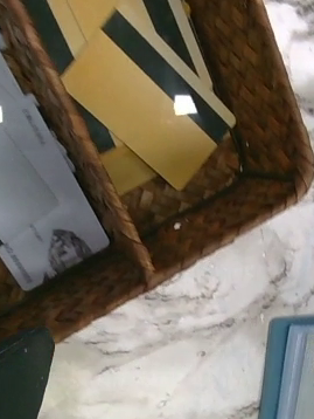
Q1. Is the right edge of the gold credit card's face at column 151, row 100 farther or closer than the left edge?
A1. farther

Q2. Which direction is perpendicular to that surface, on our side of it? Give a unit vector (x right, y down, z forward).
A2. [0.25, 0.13, -0.96]

